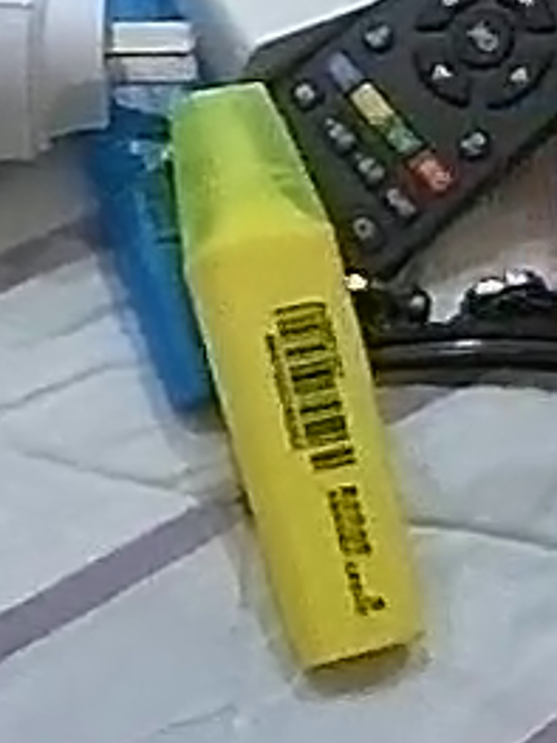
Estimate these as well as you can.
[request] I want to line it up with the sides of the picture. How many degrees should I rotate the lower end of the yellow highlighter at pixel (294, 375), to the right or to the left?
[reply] turn it left by 14 degrees
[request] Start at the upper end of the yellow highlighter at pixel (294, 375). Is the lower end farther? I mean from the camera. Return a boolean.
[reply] false
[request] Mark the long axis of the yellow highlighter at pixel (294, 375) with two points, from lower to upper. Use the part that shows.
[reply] (361, 662) and (221, 87)
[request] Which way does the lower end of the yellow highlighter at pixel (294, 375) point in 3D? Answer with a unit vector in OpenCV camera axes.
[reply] [0.24, 0.95, -0.20]
